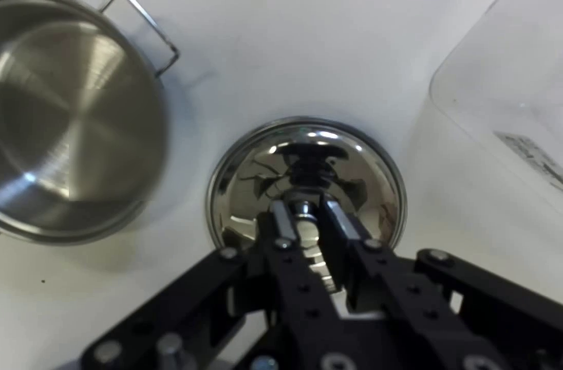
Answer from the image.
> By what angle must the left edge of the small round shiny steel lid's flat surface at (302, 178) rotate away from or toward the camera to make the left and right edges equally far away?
Turn it 4° away from the camera
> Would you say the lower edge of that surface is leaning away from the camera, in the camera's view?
Yep
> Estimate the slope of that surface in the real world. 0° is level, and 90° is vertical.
2°
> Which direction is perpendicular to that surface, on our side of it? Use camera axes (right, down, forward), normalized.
(0.02, 0.33, -0.94)
